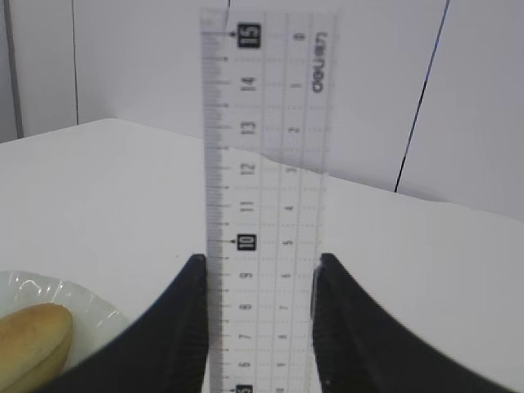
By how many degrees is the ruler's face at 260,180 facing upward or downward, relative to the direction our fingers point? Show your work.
Normal (right, down, forward): [0.00, 0.37, -0.93]
Fingers: [-0.02, -0.45, 0.89]
Result: 5° up
